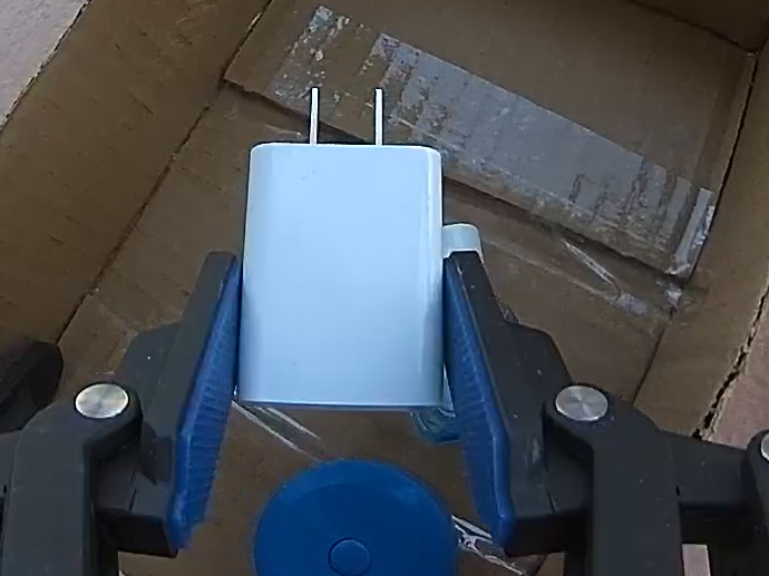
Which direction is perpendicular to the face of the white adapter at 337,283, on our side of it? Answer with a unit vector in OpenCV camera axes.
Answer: [0.04, -0.12, -0.99]
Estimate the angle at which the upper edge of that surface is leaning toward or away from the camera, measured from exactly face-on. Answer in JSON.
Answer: {"direction": "away", "degrees": 7}
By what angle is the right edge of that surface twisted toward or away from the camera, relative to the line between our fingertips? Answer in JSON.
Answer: {"direction": "toward", "degrees": 1}
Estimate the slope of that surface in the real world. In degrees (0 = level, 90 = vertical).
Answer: 11°
